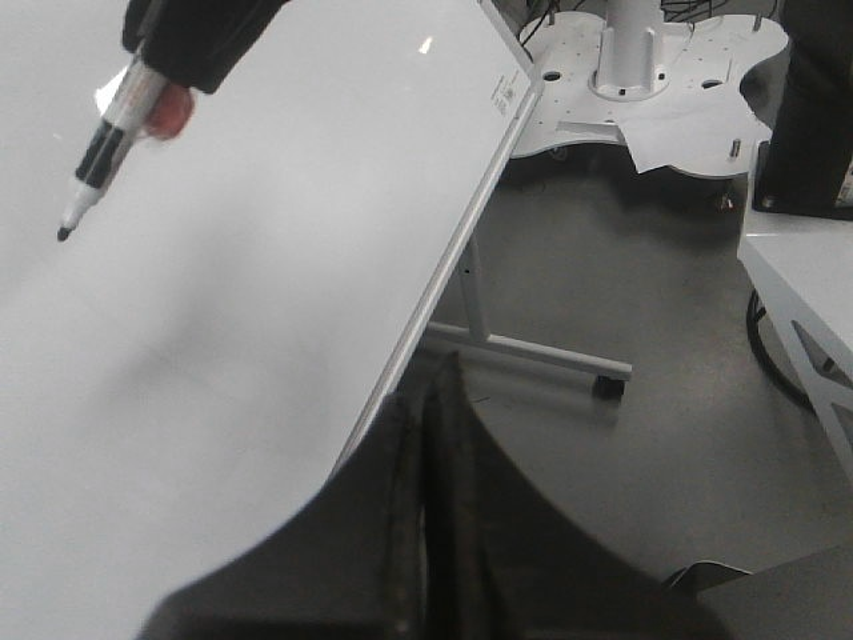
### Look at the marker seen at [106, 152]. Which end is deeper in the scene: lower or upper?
Lower.

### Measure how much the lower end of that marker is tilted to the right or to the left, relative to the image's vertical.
28 degrees left.

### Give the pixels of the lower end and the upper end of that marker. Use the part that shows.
[59, 240] and [153, 64]

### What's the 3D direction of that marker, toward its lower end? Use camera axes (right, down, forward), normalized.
[-0.56, 0.78, 0.28]

